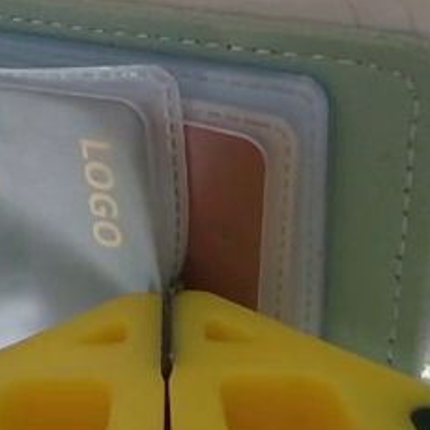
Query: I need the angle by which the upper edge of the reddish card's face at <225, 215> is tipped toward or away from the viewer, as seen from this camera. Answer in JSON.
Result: {"direction": "toward", "degrees": 34}
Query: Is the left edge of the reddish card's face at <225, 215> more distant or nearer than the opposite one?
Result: More distant.
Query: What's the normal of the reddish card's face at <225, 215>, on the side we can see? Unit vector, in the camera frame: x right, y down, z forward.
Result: x=-0.25, y=0.54, z=-0.80
